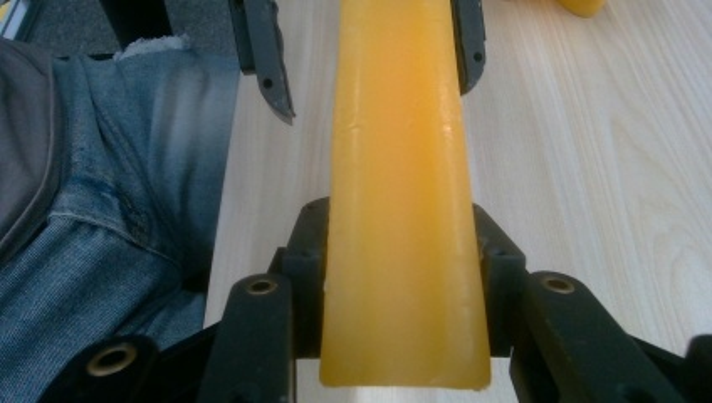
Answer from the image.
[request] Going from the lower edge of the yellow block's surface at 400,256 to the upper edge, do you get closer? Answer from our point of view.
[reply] nope
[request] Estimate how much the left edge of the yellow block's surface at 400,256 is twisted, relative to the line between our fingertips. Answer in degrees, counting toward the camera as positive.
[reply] -5
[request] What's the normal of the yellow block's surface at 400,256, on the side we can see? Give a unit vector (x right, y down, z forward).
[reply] [-0.07, -0.37, -0.93]
